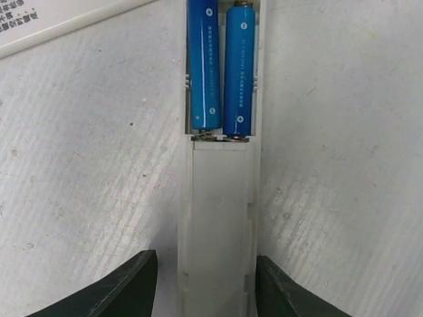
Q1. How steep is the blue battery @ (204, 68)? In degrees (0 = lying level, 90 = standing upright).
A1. 0 deg.

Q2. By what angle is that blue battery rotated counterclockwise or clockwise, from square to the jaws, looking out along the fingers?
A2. Counterclockwise by 3 deg.

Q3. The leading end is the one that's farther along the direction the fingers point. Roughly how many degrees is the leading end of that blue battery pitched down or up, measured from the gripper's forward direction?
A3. Up by 47 deg.

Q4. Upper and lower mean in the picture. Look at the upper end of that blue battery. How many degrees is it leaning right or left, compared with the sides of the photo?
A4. Left by 2 deg.

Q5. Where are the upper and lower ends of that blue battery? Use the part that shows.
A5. (202, 0) and (206, 129)

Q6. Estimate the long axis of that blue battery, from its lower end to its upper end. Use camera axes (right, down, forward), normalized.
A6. (-0.03, -1.00, 0.03)

